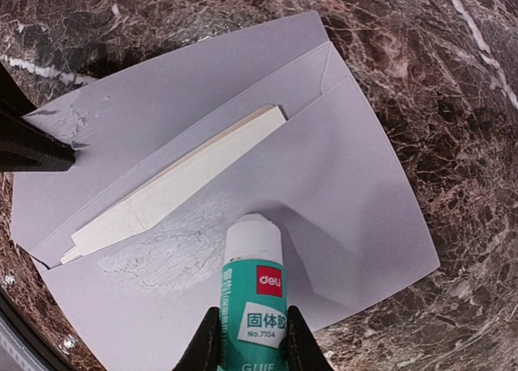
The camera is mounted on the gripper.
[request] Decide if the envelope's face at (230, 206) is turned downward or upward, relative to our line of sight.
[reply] Down.
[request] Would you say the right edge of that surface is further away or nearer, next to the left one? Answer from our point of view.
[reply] Nearer.
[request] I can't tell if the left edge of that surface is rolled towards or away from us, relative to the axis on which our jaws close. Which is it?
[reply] Away.
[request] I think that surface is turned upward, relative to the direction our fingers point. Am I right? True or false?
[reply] True.
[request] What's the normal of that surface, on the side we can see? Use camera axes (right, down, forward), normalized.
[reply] (-0.13, 0.19, -0.97)
